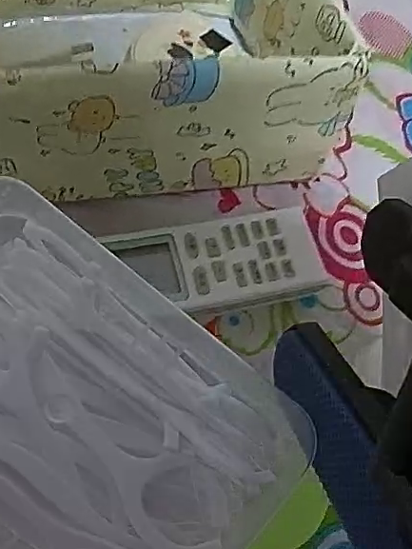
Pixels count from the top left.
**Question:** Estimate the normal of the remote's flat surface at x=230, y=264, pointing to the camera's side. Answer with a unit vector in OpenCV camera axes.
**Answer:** x=0.21, y=-0.41, z=-0.89

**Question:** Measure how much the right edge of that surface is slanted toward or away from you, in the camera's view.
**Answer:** Away from me by 16 degrees

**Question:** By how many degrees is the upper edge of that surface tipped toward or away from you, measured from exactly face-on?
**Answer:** Away from me by 26 degrees

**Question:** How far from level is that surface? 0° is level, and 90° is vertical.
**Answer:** 1 degree

